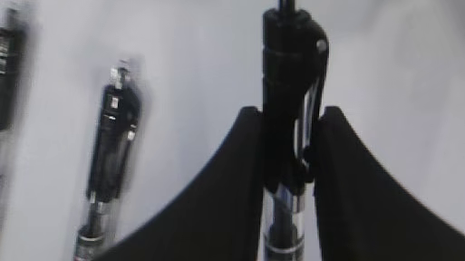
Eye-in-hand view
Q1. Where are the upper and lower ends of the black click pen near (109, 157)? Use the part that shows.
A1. (128, 67) and (87, 260)

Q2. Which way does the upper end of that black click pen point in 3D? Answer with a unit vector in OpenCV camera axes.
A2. x=0.22, y=-0.88, z=-0.42

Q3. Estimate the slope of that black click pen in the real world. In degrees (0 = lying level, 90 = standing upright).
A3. 2°

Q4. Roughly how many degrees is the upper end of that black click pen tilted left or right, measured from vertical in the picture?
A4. 12° right

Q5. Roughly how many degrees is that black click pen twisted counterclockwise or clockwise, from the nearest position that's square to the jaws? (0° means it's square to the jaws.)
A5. 15° clockwise

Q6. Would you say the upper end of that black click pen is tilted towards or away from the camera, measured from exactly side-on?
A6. towards

